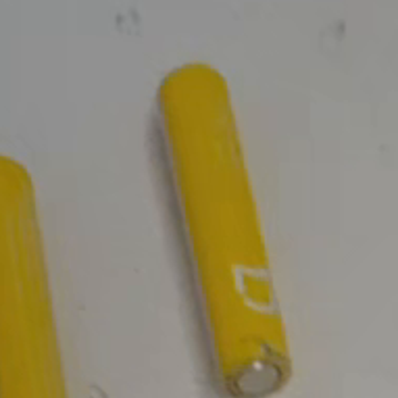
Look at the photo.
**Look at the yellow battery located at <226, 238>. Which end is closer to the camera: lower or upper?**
the lower end

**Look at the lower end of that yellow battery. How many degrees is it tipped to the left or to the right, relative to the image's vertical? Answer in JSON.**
{"direction": "right", "degrees": 13}

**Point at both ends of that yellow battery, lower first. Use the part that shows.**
<262, 396> and <186, 66>

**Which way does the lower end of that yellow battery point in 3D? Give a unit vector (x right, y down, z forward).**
(0.19, 0.76, -0.62)

